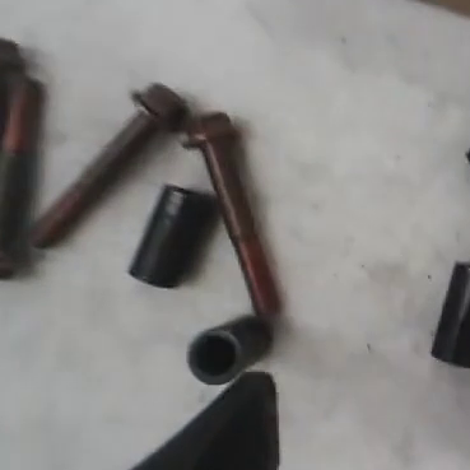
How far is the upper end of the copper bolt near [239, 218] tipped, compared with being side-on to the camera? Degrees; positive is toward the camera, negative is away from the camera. -6
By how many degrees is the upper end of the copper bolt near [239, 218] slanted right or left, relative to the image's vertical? 17° left
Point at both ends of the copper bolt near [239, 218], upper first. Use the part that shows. [207, 114] and [270, 318]
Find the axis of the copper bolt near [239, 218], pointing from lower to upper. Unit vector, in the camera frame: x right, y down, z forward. x=-0.28, y=-0.96, z=0.07
